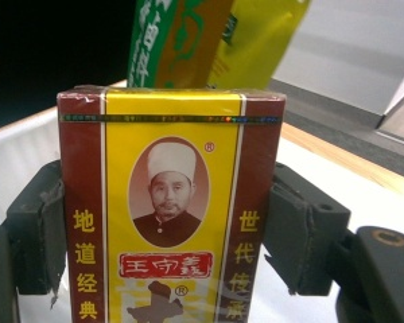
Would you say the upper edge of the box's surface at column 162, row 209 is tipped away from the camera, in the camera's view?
no
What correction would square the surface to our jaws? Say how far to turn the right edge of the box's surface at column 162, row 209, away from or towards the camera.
0°
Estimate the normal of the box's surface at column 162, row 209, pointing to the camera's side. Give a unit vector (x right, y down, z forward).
x=0.22, y=0.29, z=-0.93
